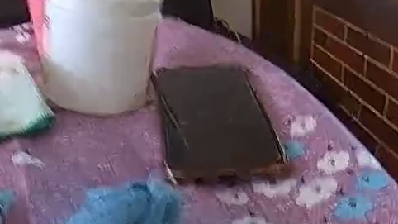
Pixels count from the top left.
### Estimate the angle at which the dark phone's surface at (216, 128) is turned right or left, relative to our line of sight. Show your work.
Normal (right, down, forward): [-0.08, -0.87, -0.49]
Result: left by 5°

